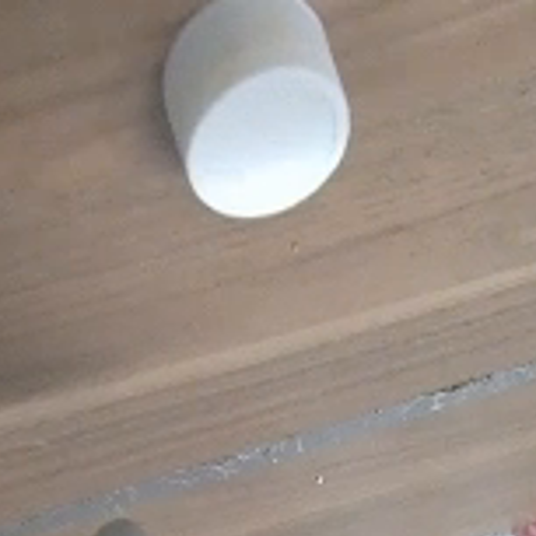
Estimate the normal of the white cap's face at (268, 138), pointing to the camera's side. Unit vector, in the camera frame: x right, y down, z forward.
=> x=0.26, y=0.68, z=-0.68
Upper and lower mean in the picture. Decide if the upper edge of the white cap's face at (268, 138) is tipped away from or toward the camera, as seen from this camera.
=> Toward the camera.
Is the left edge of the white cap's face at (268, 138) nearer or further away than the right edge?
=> Nearer.
